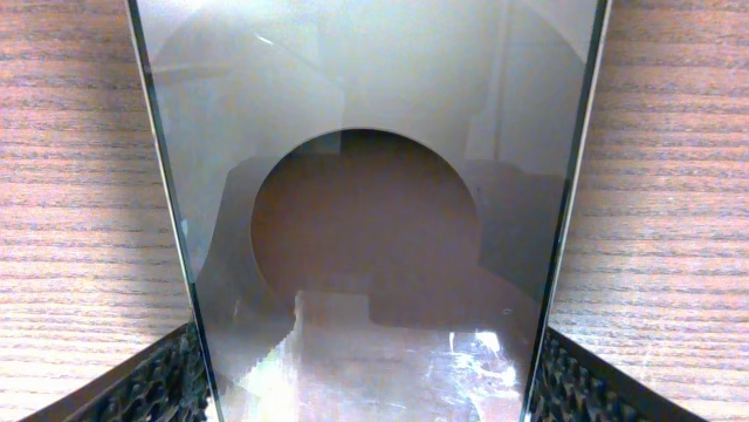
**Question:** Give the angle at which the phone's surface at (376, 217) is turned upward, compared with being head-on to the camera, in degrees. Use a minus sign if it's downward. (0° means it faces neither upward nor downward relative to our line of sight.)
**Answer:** -22

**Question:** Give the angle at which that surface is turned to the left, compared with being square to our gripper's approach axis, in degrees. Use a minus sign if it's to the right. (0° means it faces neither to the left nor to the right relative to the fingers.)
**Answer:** 0

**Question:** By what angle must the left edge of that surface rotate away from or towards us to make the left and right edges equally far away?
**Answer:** Turn it towards us by 1°

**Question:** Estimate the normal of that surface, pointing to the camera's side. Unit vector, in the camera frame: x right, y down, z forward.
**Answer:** [-0.01, 0.35, -0.94]

